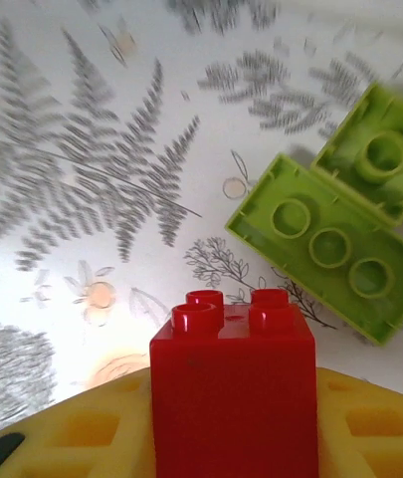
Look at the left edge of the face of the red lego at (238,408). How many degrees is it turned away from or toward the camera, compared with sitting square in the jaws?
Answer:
3° away
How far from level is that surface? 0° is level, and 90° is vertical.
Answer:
8°
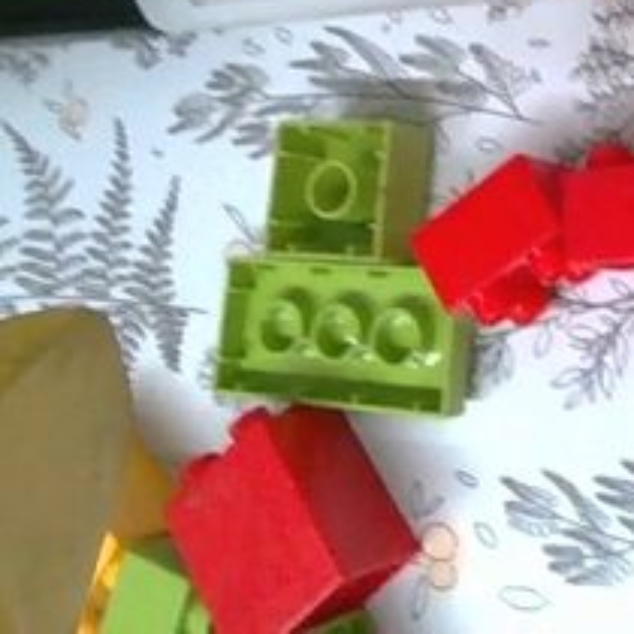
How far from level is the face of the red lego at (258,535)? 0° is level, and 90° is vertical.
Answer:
0°
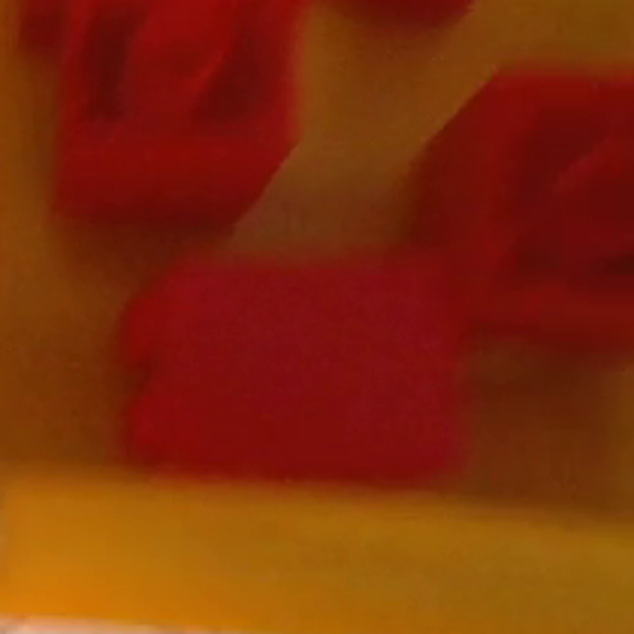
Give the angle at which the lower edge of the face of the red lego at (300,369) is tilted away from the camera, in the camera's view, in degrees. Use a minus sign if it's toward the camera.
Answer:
-7
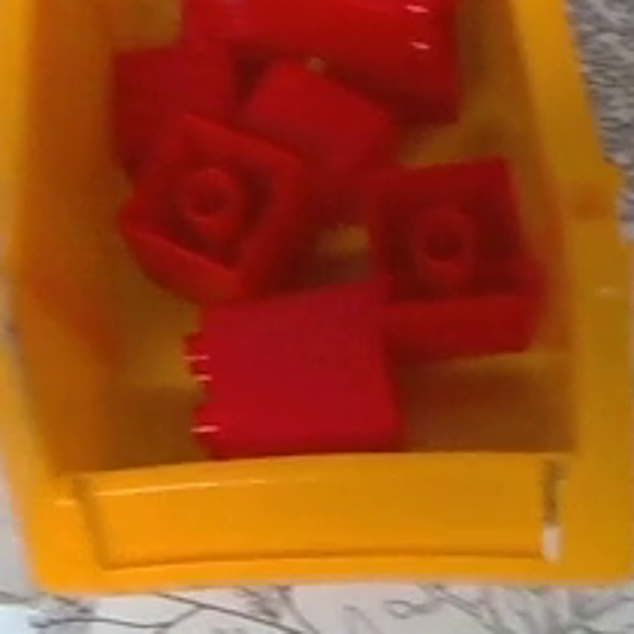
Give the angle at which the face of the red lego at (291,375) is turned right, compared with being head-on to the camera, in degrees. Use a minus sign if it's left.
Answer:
-8
